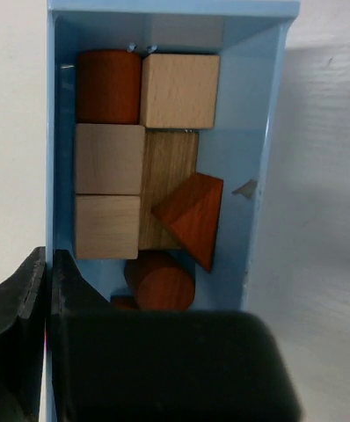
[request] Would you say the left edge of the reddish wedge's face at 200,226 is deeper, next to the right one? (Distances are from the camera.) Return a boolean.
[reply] False
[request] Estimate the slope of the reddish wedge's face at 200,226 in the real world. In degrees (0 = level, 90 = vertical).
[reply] 37°
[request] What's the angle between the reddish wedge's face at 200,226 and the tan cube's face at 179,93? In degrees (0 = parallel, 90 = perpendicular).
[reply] 4°
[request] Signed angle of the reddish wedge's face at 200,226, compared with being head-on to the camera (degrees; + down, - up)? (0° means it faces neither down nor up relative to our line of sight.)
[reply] 16
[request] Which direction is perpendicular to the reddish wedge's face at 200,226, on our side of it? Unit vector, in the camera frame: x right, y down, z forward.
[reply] [0.31, 0.22, -0.93]
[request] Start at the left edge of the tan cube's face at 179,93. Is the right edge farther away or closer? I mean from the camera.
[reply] Farther away
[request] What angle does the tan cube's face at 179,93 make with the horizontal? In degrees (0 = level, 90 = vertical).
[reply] 41°
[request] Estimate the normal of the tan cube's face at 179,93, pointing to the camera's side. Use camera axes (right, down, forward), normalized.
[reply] [0.37, 0.23, -0.90]
